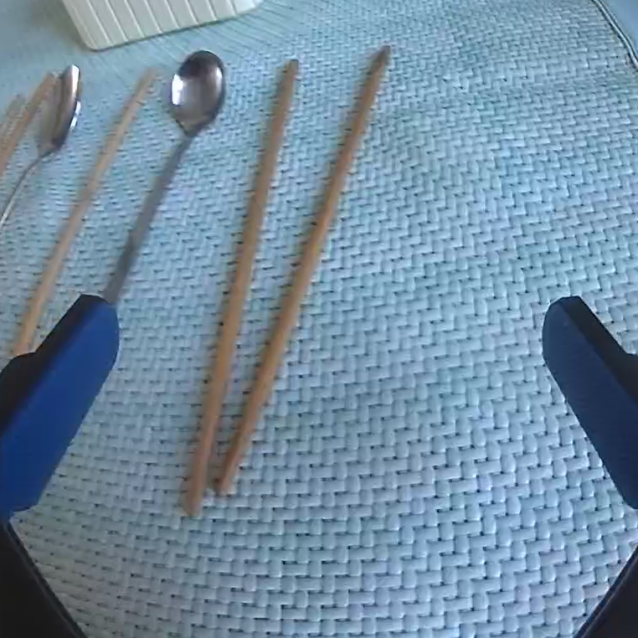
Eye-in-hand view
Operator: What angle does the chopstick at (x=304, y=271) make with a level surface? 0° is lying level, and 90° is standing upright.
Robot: 0°
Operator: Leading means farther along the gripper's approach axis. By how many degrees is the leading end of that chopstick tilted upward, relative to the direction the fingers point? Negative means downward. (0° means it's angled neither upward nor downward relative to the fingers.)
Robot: 34
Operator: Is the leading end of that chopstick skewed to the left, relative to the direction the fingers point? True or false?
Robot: False
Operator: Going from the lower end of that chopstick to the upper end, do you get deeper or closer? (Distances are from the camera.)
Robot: Deeper
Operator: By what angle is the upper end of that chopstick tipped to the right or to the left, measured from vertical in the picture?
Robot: 20° to the right
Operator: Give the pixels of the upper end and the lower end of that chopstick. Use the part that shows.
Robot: (x=384, y=45) and (x=222, y=493)
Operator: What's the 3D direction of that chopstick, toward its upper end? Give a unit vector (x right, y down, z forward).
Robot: (0.29, -0.89, 0.36)
